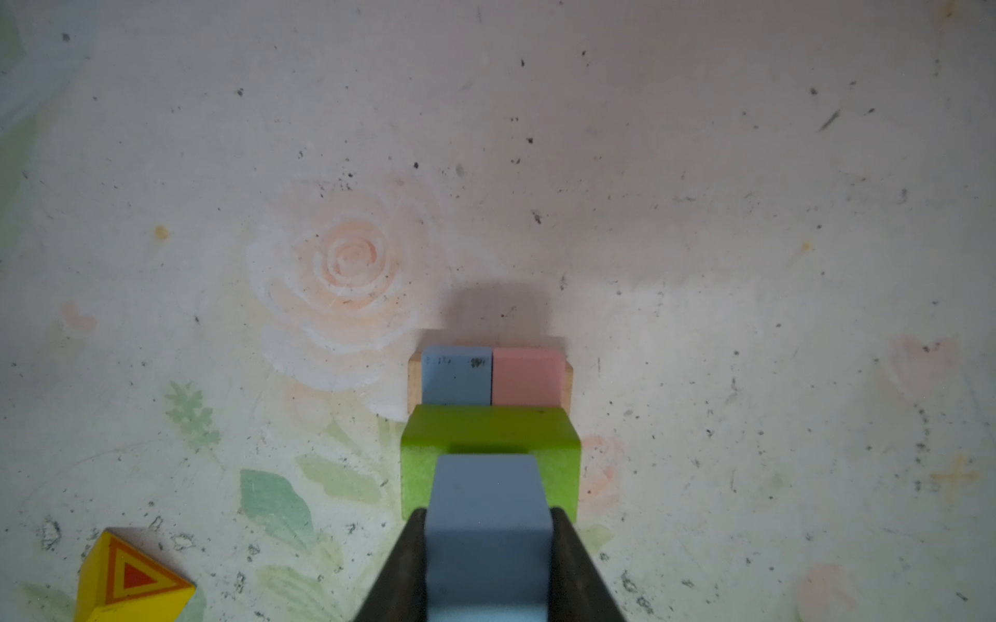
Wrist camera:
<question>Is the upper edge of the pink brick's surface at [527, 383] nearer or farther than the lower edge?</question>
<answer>Nearer.</answer>
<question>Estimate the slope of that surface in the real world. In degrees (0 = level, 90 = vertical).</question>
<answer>3°.</answer>
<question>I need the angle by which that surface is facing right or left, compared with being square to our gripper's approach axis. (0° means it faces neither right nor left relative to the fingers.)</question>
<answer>Left by 2°.</answer>
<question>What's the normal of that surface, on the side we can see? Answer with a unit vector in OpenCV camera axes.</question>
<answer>[0.01, 0.10, -1.00]</answer>
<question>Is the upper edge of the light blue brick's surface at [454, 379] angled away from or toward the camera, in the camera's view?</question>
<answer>Toward the camera.</answer>
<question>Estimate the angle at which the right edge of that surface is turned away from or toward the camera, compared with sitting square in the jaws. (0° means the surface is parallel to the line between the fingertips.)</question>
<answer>0°.</answer>
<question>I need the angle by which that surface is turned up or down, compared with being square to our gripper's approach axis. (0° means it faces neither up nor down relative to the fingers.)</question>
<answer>Up by 18°.</answer>
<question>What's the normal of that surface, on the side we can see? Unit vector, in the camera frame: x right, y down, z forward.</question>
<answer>[0.04, 0.11, -0.99]</answer>
